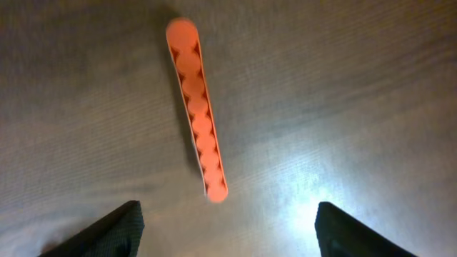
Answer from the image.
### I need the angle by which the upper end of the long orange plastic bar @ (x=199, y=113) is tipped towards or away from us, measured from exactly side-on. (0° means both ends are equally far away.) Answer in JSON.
{"direction": "towards", "degrees": 13}

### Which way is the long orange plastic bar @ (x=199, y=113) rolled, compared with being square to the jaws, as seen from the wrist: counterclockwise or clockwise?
CCW.

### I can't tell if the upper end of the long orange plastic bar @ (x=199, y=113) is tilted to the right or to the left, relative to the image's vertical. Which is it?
Left.

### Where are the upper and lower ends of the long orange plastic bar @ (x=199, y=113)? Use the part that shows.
(x=178, y=18) and (x=219, y=202)

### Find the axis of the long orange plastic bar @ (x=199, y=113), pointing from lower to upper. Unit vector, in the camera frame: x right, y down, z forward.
x=-0.18, y=-0.94, z=-0.28

